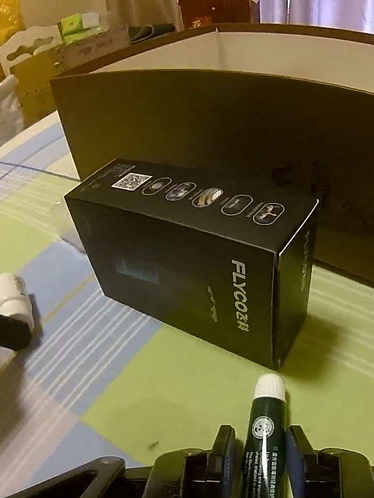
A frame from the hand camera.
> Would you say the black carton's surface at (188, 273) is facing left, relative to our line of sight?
Yes.
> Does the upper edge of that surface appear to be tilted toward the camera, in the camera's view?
Yes.
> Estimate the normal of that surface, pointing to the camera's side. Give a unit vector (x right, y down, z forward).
[-0.59, 0.56, -0.59]
